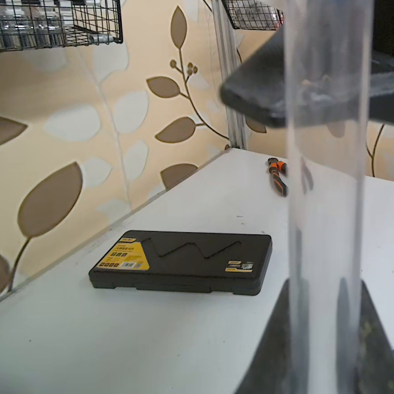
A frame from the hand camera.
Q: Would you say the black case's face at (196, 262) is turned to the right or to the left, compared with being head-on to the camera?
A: Left
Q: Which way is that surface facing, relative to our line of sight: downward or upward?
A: Up
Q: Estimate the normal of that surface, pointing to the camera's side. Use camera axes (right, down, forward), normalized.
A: (-0.19, -0.83, -0.53)
